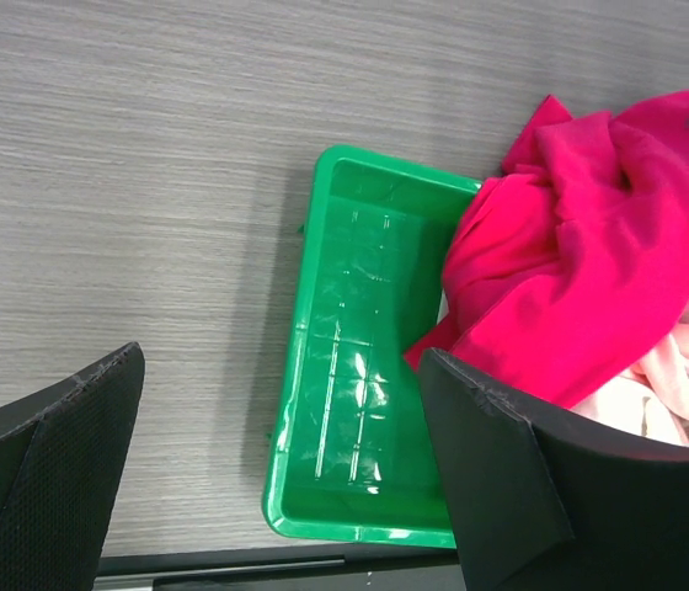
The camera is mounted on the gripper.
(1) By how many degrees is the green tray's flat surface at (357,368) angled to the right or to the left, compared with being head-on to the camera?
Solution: 20 degrees right
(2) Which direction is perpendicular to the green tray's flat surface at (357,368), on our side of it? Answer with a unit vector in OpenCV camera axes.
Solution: (0.32, -0.10, -0.94)
